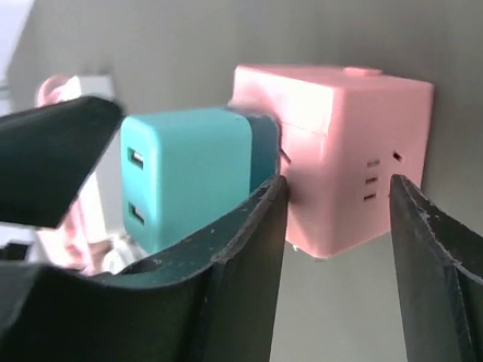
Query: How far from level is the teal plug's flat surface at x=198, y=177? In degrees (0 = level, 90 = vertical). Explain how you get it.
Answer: Normal (right, down, forward): (0.43, 0.28, -0.86)
Up: (-0.83, 0.17, -0.53)
Result: 81 deg
